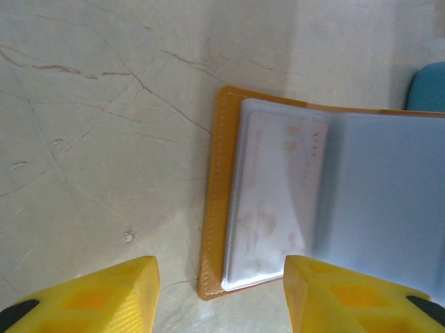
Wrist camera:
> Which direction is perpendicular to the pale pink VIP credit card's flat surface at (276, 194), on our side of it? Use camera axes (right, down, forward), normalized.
x=0.56, y=0.15, z=-0.81
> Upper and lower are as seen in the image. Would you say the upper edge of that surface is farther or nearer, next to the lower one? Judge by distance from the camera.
nearer
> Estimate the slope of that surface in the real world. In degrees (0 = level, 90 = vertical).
6 deg
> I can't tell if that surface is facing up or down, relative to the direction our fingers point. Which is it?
up
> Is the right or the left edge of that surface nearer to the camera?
the left edge
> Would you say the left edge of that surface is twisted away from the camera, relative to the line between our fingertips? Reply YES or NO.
NO
